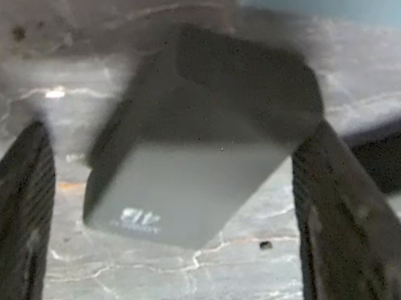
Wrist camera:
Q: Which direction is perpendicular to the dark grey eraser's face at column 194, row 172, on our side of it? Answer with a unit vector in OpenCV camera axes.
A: (0.00, 0.87, -0.49)
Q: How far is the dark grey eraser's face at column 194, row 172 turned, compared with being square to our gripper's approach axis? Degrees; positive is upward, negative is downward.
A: -6
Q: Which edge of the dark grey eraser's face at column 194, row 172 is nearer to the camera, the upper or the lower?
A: the upper edge
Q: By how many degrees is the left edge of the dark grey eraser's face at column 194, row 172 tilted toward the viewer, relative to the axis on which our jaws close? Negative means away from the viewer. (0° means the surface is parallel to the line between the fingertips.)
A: -2
